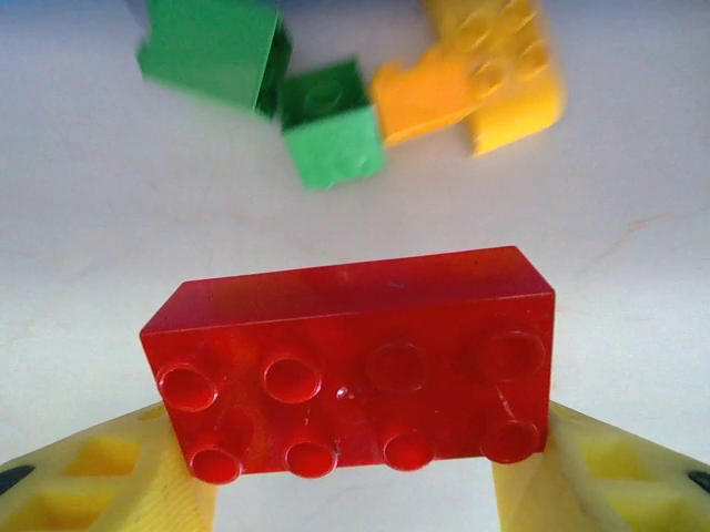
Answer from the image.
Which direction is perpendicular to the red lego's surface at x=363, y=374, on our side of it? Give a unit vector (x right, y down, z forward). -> [0.00, 0.33, -0.94]
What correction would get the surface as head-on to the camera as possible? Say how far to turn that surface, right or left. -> turn it 1° left
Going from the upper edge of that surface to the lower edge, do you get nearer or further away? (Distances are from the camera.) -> further away
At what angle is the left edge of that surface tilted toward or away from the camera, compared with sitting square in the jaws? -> 0°
